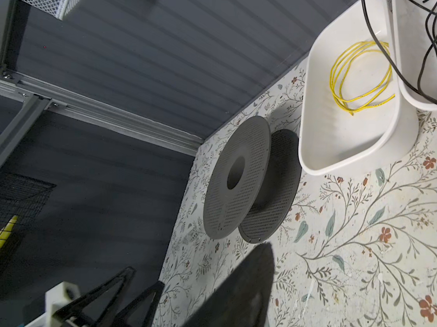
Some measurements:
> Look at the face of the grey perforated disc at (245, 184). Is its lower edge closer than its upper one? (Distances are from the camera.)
Yep.
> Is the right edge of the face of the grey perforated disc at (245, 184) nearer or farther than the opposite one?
Nearer.
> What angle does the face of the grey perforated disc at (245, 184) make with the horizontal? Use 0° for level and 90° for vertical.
1°.
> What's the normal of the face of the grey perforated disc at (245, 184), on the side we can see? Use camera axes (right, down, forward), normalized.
x=-0.89, y=-0.31, z=-0.34
